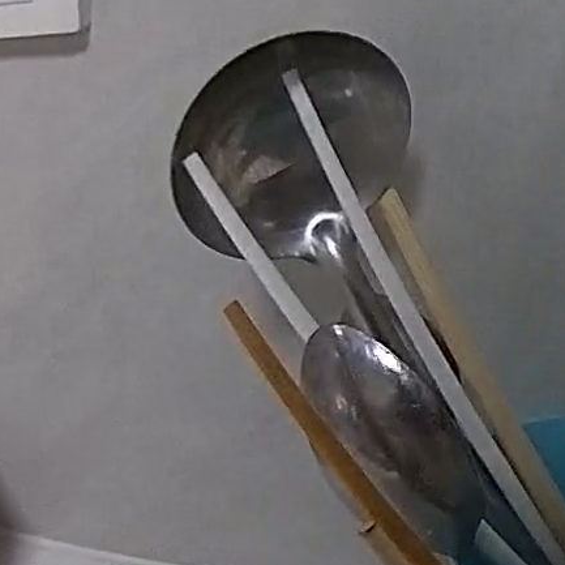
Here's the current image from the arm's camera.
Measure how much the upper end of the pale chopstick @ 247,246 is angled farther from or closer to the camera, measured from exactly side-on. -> Closer by 6°
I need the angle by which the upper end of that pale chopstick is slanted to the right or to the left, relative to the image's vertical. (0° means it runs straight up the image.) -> Left by 34°
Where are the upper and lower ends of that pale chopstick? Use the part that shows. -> 187,154 and 311,335
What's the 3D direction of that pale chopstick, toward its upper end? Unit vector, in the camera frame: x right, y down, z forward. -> [-0.60, -0.79, -0.17]
